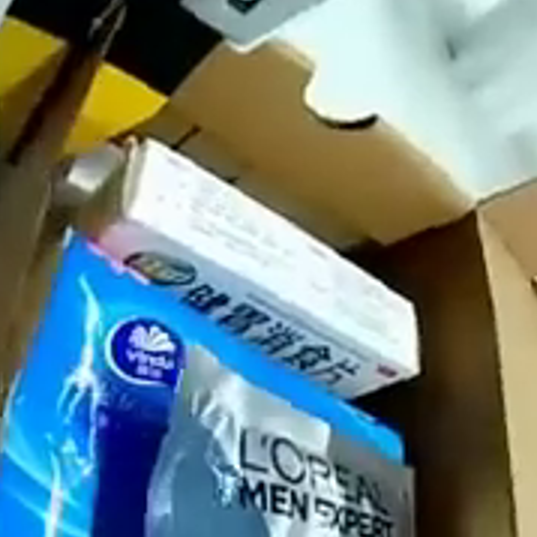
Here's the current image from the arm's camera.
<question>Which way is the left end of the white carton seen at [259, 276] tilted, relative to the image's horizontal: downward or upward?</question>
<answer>Up</answer>
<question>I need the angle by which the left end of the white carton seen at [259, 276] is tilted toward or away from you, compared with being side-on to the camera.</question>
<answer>35° toward</answer>
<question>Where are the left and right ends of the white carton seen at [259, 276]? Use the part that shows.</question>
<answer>[104, 180] and [413, 377]</answer>
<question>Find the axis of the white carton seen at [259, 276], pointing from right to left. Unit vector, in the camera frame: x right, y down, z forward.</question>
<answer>(-0.70, -0.47, -0.53)</answer>
